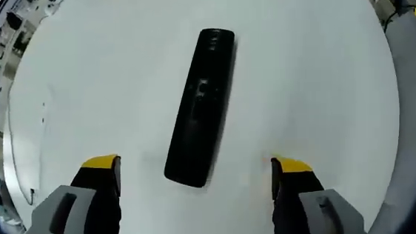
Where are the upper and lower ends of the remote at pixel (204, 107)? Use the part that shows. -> (220, 28) and (186, 185)
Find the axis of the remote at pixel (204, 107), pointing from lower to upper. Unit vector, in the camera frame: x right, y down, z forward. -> [0.20, -0.97, 0.11]
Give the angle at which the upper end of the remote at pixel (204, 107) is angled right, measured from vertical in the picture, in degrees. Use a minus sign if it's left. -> 12
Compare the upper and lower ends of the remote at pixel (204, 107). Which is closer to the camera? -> The lower end.
